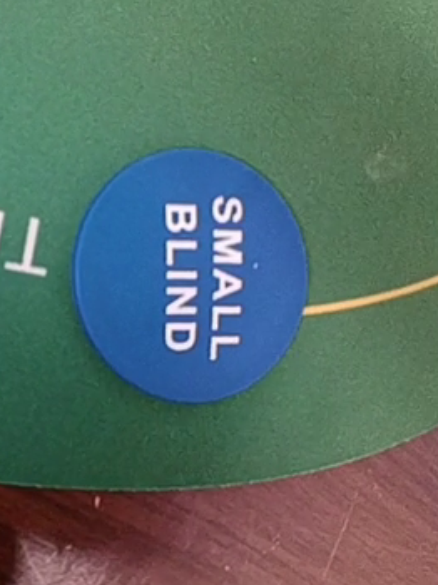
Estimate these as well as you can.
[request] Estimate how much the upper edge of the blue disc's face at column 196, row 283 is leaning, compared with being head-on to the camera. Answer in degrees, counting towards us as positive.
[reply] 4
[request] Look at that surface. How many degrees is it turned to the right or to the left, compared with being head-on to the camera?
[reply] to the right by 21°
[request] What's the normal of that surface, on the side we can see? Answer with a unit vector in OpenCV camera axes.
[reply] (0.39, 0.08, -0.92)
